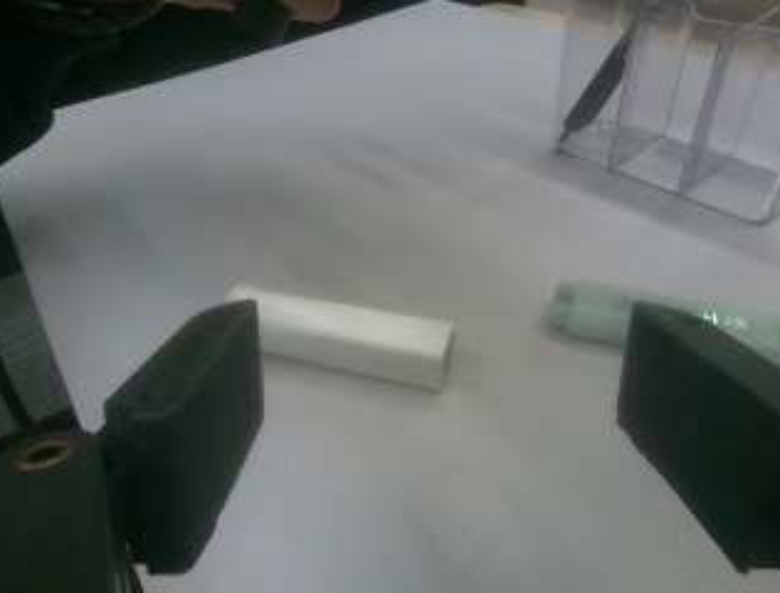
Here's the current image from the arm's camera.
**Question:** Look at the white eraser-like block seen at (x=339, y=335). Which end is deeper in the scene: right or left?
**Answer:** left

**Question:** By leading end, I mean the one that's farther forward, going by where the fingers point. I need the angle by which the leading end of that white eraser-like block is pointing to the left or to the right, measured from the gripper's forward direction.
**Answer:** left by 71°

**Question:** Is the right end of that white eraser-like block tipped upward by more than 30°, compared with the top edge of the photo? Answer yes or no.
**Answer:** no

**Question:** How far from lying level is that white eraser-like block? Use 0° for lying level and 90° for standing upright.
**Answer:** 4°

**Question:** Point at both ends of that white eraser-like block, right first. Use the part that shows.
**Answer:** (x=448, y=363) and (x=226, y=305)

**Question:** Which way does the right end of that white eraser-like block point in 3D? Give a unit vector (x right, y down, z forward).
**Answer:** [0.94, 0.22, -0.26]

